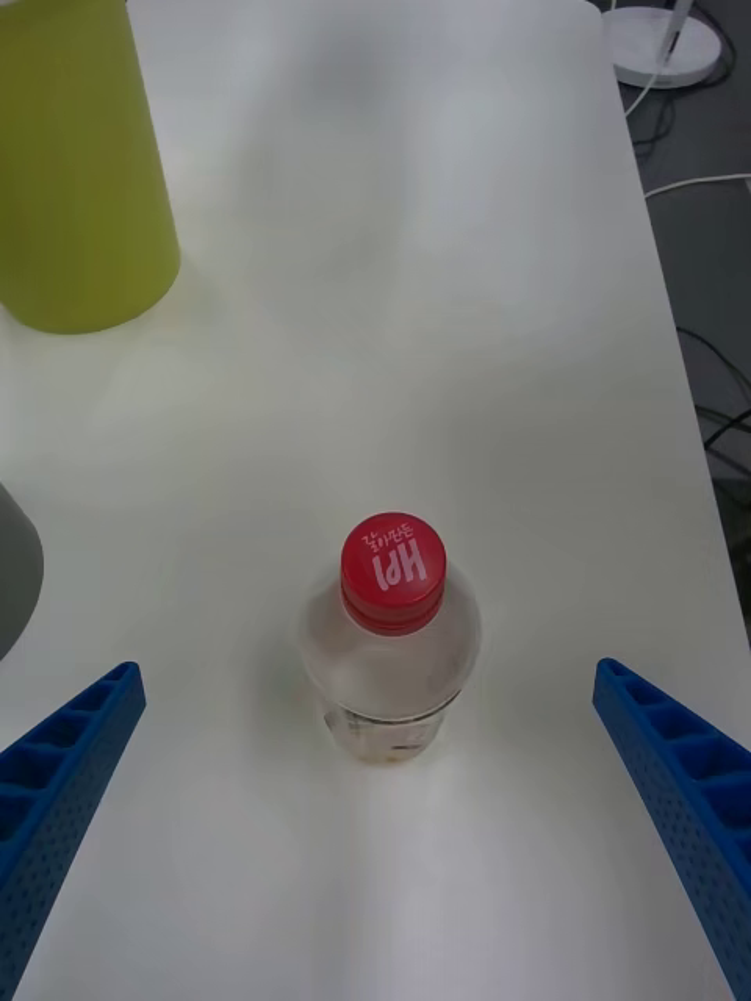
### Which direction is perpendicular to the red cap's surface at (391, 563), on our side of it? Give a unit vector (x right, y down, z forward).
[0.00, -0.47, -0.88]

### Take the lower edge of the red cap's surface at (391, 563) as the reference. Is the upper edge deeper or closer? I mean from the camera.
Deeper

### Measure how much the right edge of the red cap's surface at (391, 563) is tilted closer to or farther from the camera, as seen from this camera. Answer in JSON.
{"direction": "farther", "degrees": 1}

